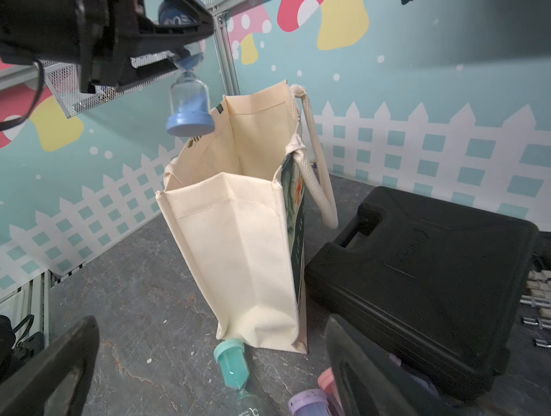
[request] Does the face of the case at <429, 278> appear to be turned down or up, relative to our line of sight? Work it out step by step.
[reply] Normal (right, down, forward): [-0.12, -0.72, -0.69]
Result: up
